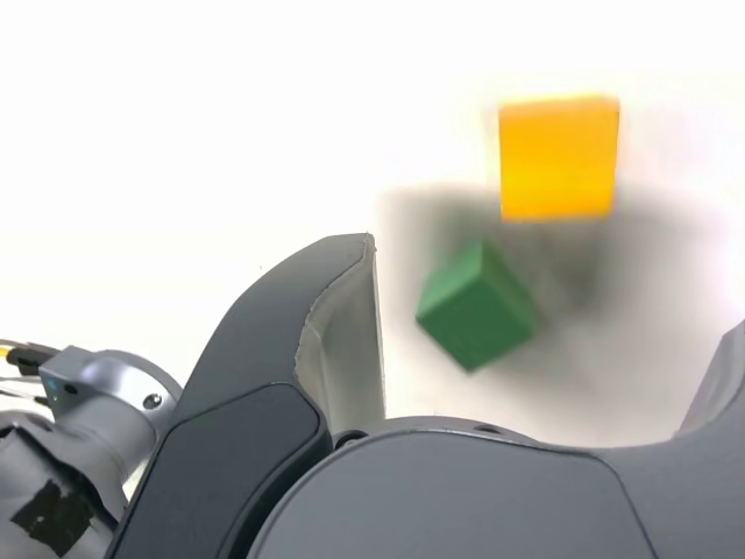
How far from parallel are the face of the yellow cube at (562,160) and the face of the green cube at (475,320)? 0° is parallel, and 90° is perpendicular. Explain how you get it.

Normal (right, down, forward): x=-0.24, y=0.45, z=-0.86
Other normal: x=-0.23, y=0.45, z=-0.86
Result: 0 degrees

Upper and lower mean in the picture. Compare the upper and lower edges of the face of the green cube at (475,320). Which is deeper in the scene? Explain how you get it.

Normal (right, down, forward): x=-0.23, y=0.45, z=-0.86
Result: lower

